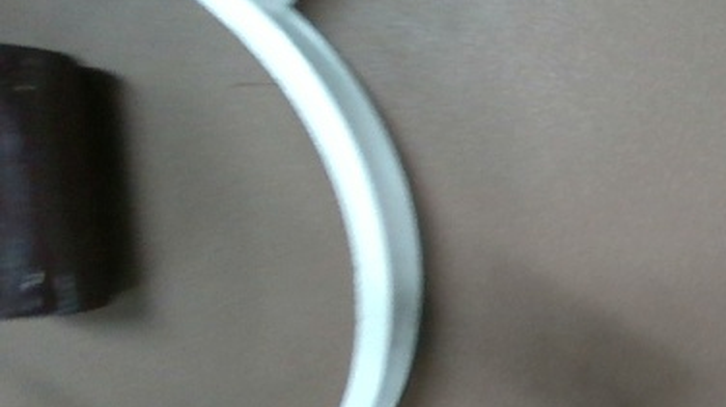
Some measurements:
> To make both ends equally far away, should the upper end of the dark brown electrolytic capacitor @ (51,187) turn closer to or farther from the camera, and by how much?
turn it farther from the camera by 1°
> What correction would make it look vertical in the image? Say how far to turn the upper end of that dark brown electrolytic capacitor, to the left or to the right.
turn it right by 3°
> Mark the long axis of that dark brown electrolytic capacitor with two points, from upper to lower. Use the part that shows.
(44,50) and (56,316)
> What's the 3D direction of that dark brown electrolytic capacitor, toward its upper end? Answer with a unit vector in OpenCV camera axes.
[0.05, -1.00, -0.01]
